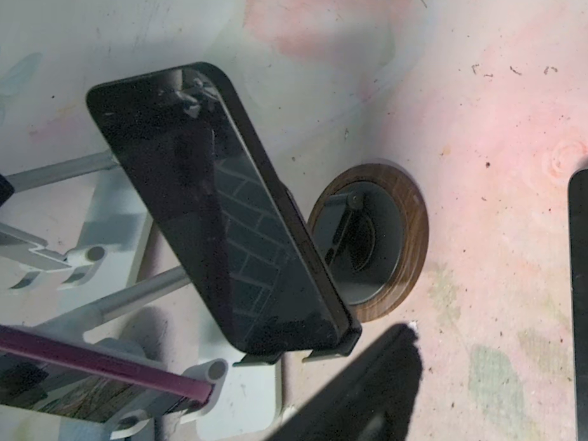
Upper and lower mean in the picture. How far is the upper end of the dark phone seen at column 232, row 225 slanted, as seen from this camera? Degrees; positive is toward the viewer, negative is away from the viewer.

17

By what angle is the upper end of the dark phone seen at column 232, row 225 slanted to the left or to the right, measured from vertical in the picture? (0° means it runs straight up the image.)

30 deg left

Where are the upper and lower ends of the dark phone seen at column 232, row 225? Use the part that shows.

column 143, row 72 and column 312, row 365

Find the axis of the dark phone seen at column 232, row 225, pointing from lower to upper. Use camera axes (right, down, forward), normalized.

x=-0.43, y=-0.85, z=-0.31

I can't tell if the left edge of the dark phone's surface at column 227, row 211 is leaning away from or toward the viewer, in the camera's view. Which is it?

away

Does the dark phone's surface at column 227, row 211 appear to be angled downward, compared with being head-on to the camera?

yes

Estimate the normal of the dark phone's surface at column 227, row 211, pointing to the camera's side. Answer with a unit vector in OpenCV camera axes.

x=-0.62, y=0.52, z=-0.59

